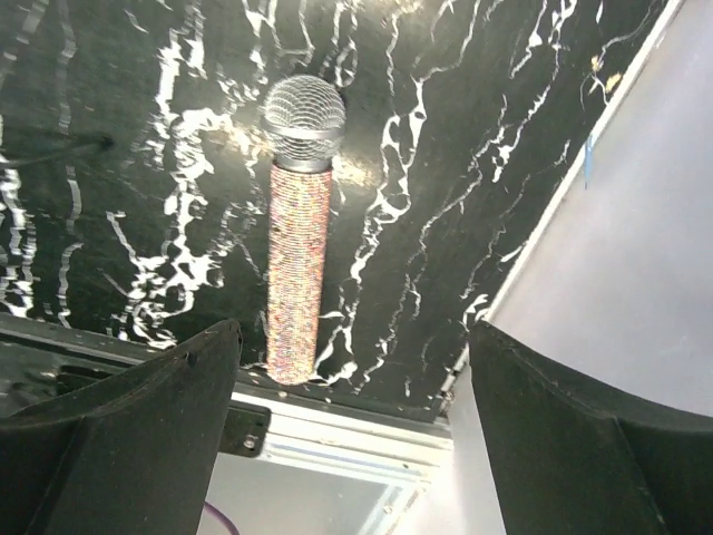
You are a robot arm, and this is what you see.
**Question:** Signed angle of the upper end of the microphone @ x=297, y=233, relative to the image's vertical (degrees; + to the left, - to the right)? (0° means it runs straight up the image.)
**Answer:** -4

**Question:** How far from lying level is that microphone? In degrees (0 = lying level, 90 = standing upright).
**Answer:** 5°

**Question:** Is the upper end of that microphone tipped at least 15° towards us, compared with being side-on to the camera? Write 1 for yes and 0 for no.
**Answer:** 1

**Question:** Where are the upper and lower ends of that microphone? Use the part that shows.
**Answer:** x=309, y=75 and x=287, y=385

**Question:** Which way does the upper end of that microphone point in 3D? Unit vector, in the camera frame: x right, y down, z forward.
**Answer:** (0.14, -0.81, -0.57)

